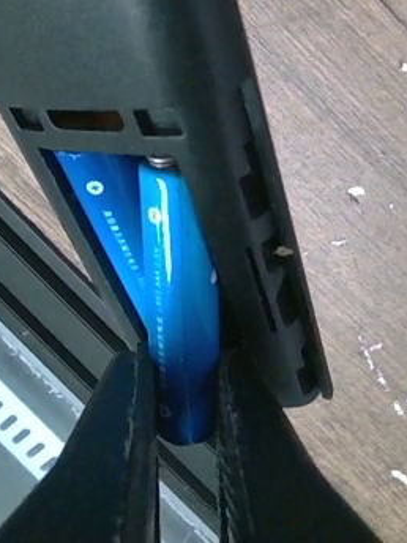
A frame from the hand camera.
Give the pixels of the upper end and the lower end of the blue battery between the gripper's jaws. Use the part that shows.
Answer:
x=165, y=157 and x=192, y=443
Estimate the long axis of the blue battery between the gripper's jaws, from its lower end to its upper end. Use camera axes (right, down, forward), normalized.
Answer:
x=-0.06, y=-0.84, z=-0.54
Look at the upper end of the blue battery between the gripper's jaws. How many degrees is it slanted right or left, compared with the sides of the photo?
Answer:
left by 5°
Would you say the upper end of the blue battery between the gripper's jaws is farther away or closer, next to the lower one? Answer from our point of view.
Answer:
closer
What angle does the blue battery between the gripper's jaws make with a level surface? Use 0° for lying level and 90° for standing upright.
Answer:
3°
